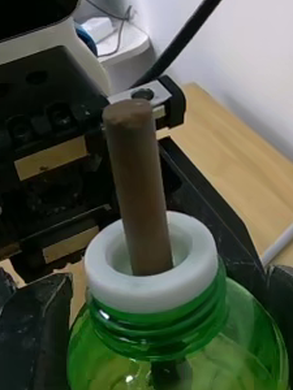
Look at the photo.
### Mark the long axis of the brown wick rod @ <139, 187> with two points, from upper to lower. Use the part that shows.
<125, 98> and <153, 274>

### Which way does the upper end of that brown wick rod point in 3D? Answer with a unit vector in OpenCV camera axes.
x=-0.14, y=-0.89, z=-0.44

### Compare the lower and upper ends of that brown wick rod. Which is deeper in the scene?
the lower end

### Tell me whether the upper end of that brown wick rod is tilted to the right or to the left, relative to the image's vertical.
to the left

